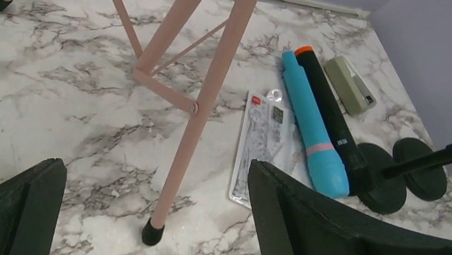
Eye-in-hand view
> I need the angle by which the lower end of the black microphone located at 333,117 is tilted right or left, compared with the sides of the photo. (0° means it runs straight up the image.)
23° right
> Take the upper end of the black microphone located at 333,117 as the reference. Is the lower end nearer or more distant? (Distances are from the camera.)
Nearer
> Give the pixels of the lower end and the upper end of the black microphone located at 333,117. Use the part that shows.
365,192 and 302,47
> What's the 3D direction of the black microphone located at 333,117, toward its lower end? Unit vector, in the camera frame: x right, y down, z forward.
(0.24, 0.88, -0.41)
